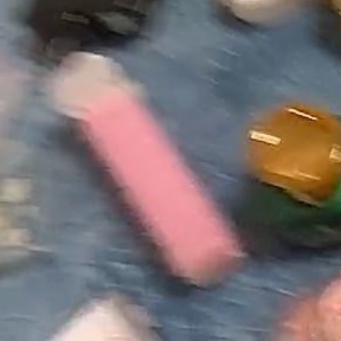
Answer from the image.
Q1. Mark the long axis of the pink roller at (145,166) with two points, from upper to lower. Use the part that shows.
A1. (69,56) and (217,280)

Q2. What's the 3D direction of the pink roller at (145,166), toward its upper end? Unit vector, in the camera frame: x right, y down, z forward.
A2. [-0.46, -0.74, 0.49]

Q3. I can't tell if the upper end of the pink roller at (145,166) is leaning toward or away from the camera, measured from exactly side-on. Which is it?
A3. away

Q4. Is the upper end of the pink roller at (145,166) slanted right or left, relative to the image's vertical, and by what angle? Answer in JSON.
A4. {"direction": "left", "degrees": 33}

